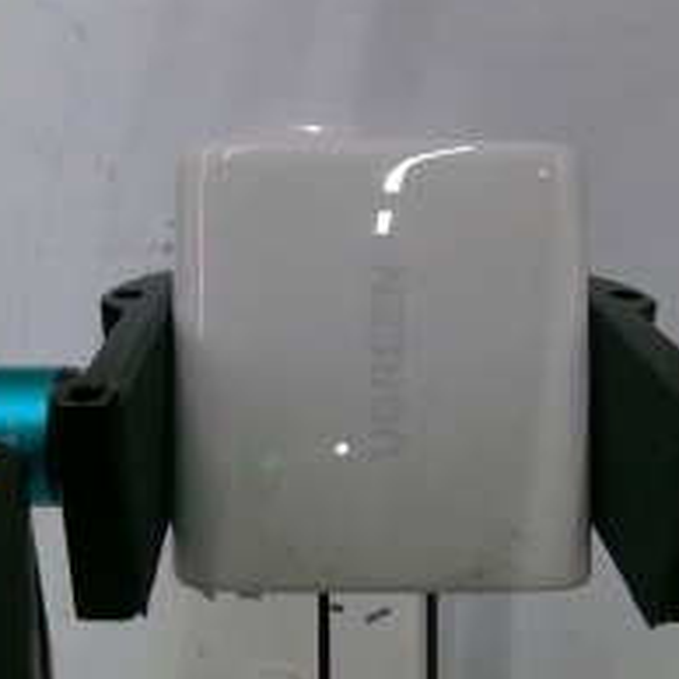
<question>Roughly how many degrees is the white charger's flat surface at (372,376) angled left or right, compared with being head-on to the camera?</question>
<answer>Right by 4°.</answer>
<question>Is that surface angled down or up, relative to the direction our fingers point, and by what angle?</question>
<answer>Up by 21°.</answer>
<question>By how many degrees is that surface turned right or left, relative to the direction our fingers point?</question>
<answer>Left by 2°.</answer>
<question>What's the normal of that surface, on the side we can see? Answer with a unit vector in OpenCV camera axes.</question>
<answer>(0.02, -0.02, -1.00)</answer>
